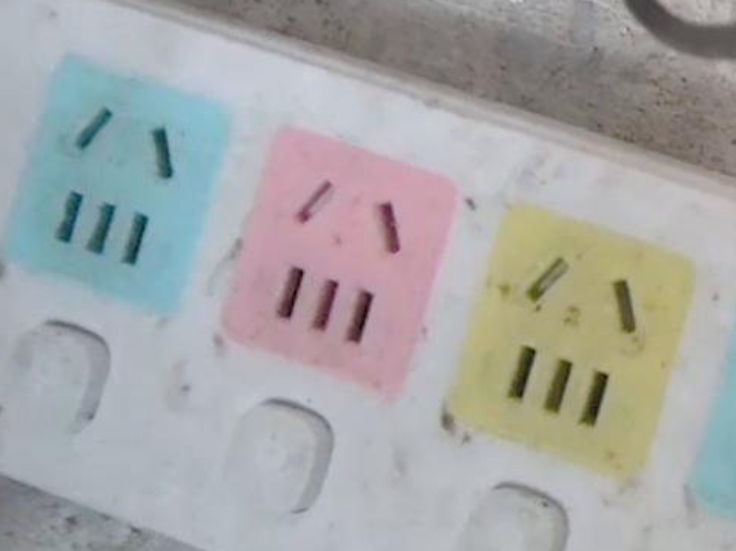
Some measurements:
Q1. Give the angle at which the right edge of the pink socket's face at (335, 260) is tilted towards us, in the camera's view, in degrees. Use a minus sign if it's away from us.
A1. 40

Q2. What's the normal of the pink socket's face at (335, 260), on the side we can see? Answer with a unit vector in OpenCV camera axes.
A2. x=-0.63, y=-0.02, z=-0.78

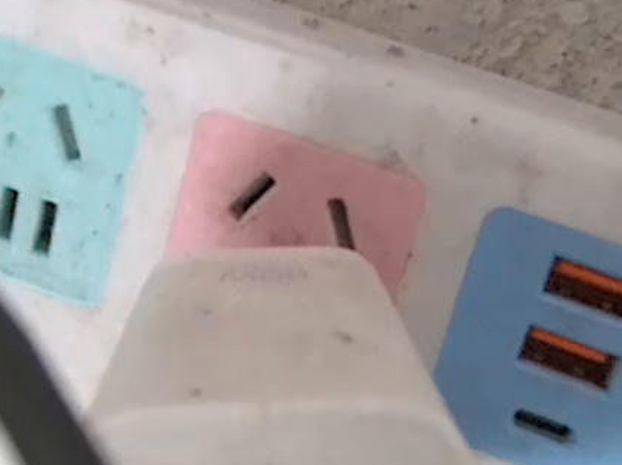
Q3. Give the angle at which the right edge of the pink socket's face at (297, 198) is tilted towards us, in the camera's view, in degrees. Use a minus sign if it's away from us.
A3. 11

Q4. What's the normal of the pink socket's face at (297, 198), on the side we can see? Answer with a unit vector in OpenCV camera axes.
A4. x=-0.17, y=0.29, z=-0.94

